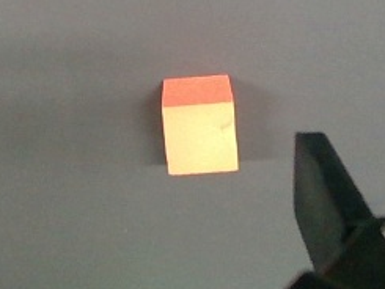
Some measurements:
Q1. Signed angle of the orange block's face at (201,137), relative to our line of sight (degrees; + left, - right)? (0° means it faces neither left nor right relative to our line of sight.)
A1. -5

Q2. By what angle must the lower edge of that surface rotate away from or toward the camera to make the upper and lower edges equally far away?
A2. turn it toward the camera by 26°

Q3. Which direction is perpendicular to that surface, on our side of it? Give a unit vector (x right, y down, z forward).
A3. (0.06, 0.45, -0.89)

